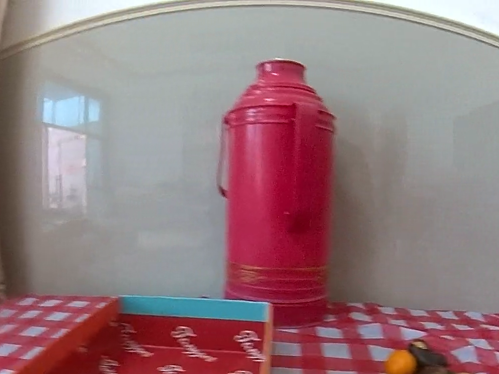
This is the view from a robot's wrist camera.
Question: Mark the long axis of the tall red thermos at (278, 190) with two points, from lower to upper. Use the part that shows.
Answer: (273, 324) and (280, 59)

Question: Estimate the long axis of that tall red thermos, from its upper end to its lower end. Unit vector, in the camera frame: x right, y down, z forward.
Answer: x=-0.02, y=1.00, z=0.01

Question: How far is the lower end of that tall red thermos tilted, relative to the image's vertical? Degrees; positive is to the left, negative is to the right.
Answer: 1

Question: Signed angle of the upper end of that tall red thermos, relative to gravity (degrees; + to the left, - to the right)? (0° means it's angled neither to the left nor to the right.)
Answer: 0

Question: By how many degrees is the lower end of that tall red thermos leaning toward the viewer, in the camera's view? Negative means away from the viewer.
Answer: -1

